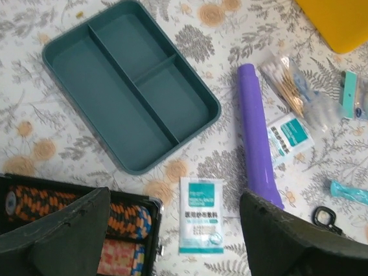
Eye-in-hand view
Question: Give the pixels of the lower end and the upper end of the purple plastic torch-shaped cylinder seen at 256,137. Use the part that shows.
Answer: 266,210 and 244,64

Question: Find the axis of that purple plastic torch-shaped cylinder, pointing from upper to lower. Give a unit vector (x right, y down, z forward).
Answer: [0.08, 0.95, -0.29]

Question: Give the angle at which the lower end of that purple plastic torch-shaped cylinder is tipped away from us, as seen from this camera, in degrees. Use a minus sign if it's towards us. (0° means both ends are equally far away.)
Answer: -16

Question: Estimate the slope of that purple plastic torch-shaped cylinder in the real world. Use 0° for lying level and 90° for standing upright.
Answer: 3 degrees

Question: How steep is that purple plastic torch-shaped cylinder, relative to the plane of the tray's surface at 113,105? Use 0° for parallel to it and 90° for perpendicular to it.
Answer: 4 degrees

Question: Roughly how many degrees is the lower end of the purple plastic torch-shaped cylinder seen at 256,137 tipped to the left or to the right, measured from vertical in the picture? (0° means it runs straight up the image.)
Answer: Right by 8 degrees

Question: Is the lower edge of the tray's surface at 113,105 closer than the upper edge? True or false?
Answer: True

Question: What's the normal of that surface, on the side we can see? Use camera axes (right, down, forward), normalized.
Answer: [0.14, -0.24, -0.96]

